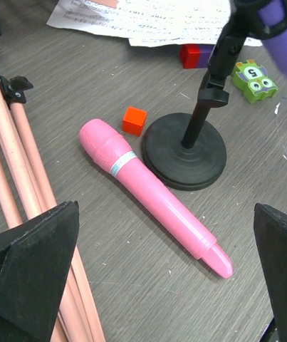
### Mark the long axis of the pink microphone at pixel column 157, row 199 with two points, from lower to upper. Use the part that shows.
column 230, row 276 and column 85, row 124

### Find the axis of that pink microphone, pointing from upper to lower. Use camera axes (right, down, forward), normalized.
[0.68, 0.71, -0.21]

